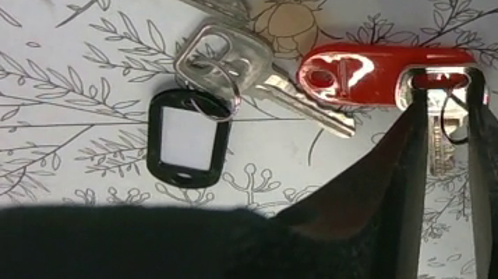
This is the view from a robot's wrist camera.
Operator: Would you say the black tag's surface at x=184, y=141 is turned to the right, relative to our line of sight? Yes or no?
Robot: no
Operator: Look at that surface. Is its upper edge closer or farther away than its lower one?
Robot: closer
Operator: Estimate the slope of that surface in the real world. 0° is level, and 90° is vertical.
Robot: 2°
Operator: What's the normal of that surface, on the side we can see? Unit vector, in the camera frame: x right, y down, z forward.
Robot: x=-0.19, y=0.78, z=-0.59
